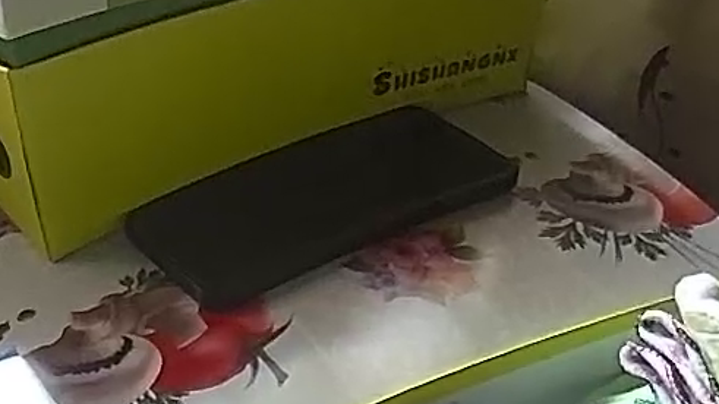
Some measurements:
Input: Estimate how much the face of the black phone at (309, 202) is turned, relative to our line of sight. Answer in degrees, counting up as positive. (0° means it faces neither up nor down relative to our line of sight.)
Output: 53
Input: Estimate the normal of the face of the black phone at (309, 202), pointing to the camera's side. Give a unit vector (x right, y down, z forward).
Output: (0.05, -0.80, -0.60)
